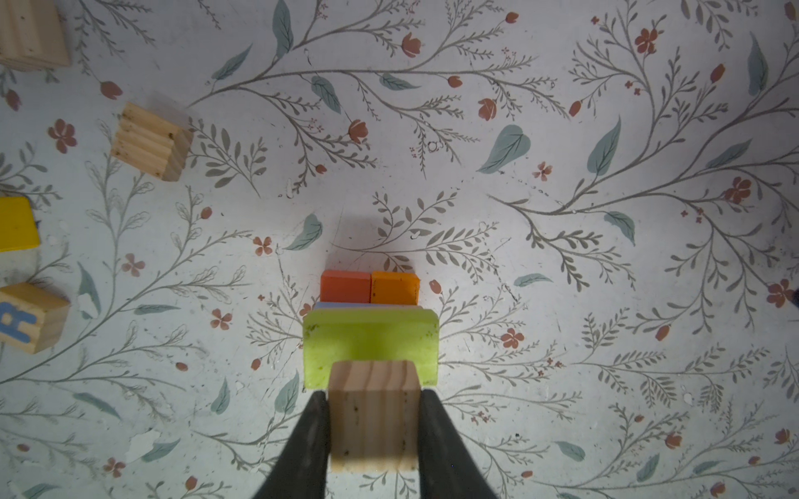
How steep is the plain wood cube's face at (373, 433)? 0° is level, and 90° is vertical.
7°
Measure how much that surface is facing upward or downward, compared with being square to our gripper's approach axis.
up by 24°
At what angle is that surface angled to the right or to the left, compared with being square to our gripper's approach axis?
right by 2°
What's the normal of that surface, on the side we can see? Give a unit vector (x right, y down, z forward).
(0.12, 0.06, -0.99)
